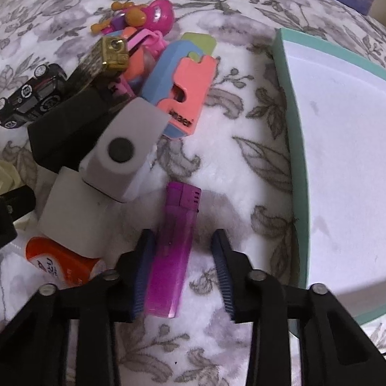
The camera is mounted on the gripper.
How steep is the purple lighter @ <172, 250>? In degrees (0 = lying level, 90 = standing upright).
1°
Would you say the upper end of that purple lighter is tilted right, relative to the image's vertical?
yes
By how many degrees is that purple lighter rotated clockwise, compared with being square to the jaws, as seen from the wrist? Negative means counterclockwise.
13
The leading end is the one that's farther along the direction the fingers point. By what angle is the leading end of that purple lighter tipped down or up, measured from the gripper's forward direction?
up by 60°
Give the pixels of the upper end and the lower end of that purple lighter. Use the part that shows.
<185, 183> and <159, 316>
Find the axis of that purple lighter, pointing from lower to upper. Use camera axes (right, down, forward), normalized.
(0.18, -0.96, 0.21)
